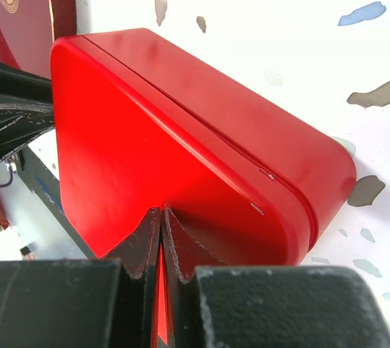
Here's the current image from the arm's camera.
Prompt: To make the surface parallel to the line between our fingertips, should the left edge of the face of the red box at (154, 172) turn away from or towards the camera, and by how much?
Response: Turn it towards the camera by 47 degrees.

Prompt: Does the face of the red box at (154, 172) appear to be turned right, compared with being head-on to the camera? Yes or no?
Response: No.

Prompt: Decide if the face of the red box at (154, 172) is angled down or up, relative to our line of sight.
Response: Down.

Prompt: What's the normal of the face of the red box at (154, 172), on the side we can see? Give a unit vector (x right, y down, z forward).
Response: x=-0.67, y=0.35, z=-0.66

